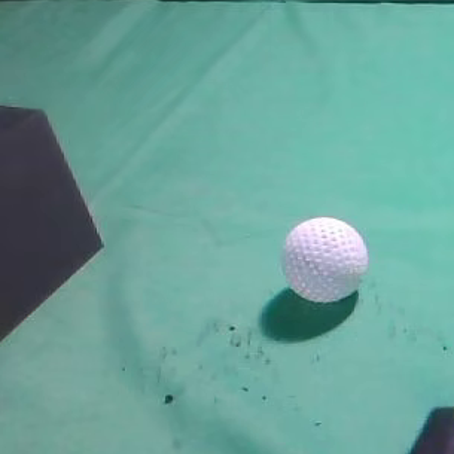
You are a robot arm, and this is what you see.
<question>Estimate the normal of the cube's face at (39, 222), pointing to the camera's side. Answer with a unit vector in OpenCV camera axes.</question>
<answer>[0.84, 0.12, -0.53]</answer>
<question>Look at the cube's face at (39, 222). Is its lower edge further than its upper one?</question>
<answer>Yes</answer>
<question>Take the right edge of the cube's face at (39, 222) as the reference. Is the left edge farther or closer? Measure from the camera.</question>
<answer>Closer</answer>
